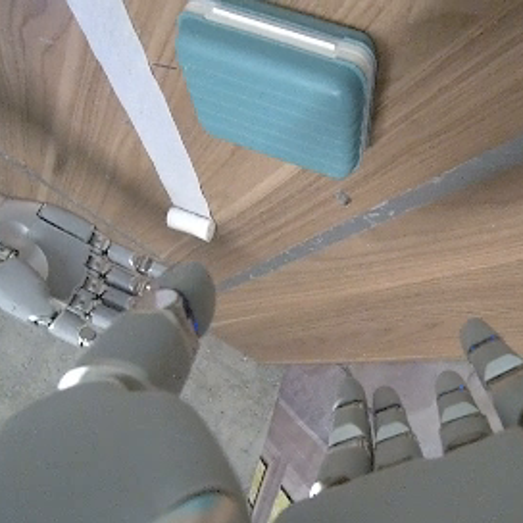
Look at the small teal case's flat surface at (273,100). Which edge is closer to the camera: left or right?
right
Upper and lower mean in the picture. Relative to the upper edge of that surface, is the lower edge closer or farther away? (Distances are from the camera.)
farther away
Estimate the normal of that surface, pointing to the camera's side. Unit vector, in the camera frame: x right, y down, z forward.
(-0.37, 0.83, -0.42)
